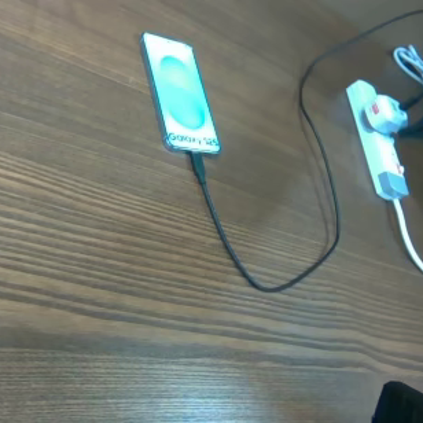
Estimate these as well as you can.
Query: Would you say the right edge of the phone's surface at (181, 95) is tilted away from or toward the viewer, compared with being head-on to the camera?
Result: Away
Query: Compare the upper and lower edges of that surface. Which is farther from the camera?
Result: Upper
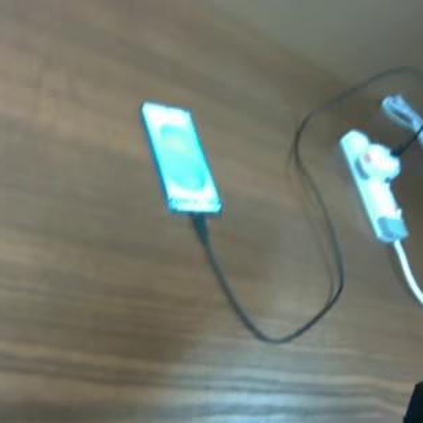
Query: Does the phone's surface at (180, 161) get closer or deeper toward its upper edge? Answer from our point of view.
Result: Deeper
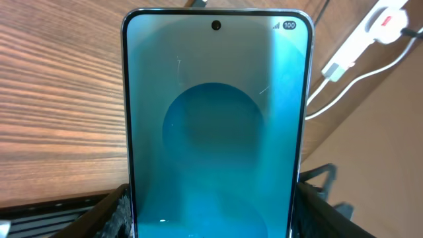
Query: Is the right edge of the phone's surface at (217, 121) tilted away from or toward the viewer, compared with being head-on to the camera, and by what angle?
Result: Toward by 1°
